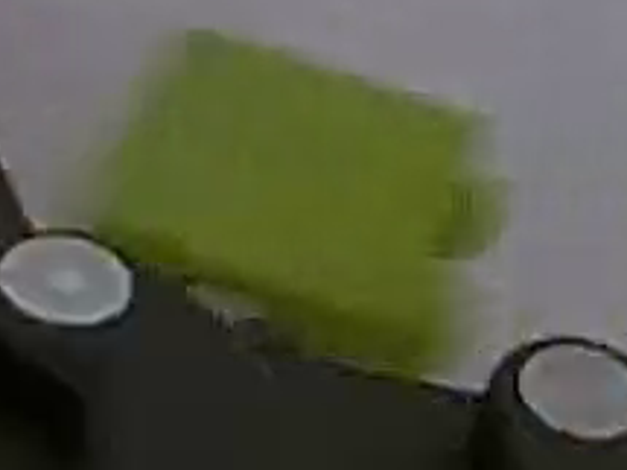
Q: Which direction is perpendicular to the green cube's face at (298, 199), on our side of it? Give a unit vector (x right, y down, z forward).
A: x=0.22, y=-0.59, z=-0.78
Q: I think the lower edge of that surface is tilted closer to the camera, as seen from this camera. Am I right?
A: Yes
